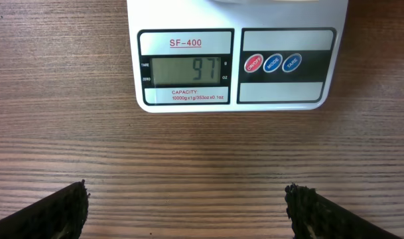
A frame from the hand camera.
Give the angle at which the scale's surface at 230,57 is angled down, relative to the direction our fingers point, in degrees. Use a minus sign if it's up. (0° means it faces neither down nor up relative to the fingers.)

-5

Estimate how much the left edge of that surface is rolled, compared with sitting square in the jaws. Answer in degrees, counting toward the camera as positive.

1

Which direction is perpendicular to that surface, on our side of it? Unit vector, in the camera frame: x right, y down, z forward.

x=0.06, y=0.37, z=-0.93

